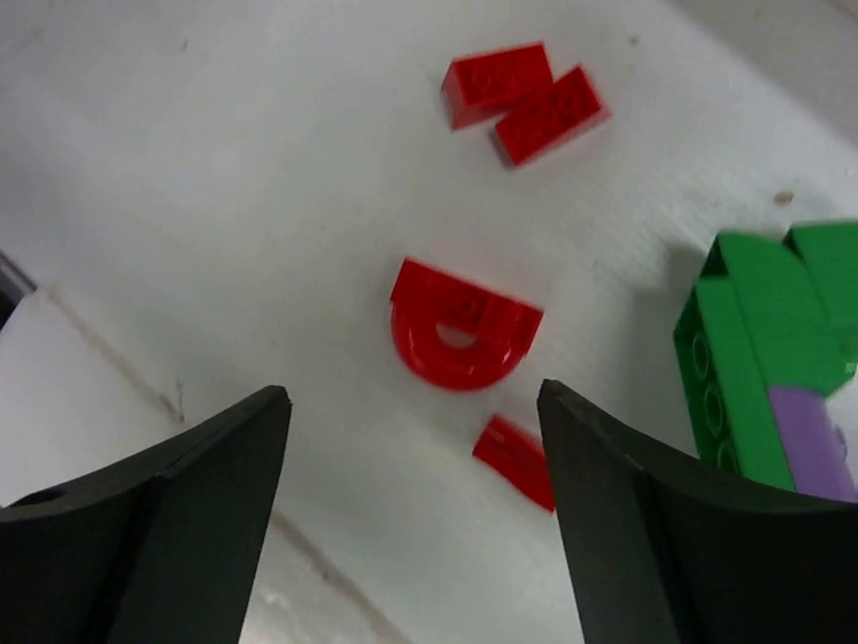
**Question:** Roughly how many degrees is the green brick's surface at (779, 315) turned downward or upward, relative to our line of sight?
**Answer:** 31 degrees up

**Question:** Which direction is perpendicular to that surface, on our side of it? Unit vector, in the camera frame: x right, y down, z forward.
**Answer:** [-0.20, -0.48, -0.86]

